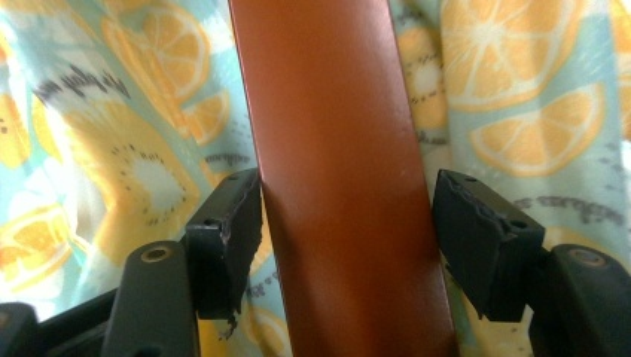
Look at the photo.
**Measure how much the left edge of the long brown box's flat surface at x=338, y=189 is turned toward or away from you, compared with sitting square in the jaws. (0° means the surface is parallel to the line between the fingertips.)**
Away from me by 1 deg.

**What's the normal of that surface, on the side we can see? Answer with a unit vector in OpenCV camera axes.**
(-0.01, -0.01, -1.00)

